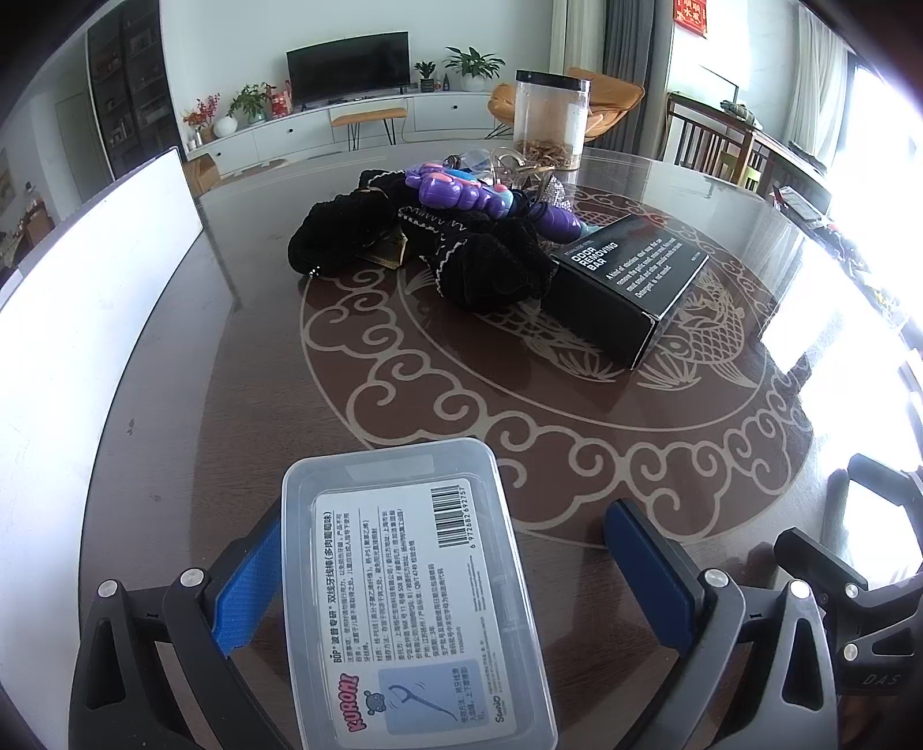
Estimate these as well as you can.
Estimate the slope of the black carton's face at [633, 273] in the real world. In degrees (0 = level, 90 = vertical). 1°
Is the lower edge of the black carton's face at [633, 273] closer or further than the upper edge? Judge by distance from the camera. Closer
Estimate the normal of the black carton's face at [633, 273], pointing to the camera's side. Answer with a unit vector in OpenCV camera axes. [0.02, -0.62, -0.78]
